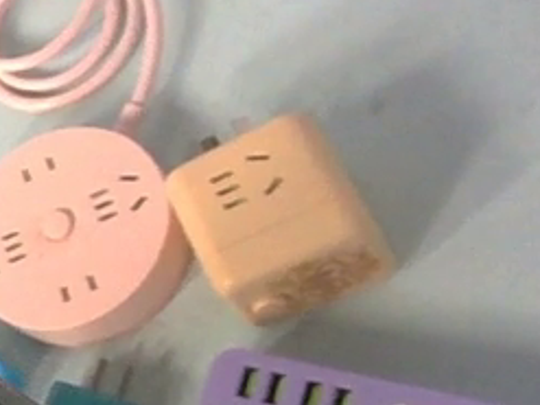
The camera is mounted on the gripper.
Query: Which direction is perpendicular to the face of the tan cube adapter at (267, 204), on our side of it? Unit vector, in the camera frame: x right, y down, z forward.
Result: x=-0.23, y=-0.38, z=-0.90
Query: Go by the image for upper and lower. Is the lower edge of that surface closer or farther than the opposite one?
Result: closer
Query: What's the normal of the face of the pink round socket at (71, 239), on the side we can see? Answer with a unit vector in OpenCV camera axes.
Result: x=-0.25, y=-0.37, z=-0.89
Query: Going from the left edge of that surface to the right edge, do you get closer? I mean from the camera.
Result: yes
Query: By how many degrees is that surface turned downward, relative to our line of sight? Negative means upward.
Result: -22
